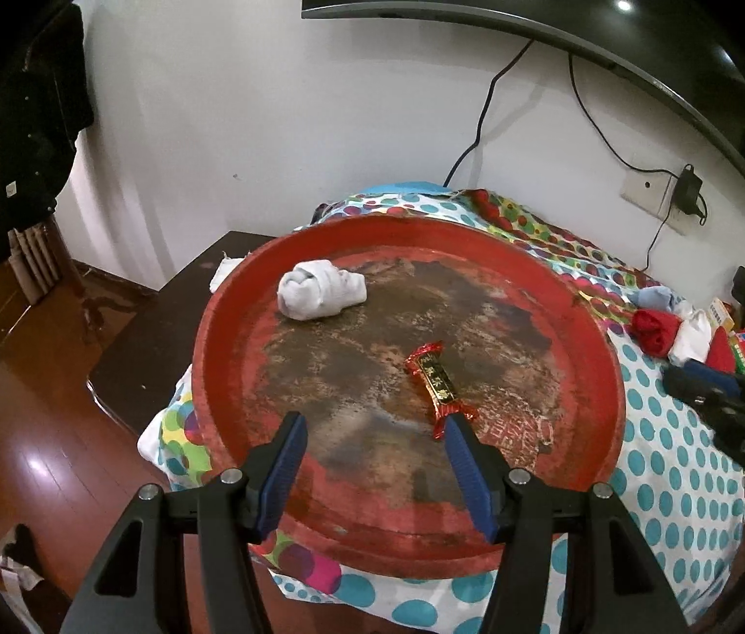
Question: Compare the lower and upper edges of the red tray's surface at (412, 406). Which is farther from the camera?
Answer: the upper edge

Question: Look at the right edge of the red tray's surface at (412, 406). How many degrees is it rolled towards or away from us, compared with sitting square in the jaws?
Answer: away from us by 3 degrees

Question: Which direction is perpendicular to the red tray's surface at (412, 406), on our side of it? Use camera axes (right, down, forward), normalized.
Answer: (0.06, -0.72, -0.69)

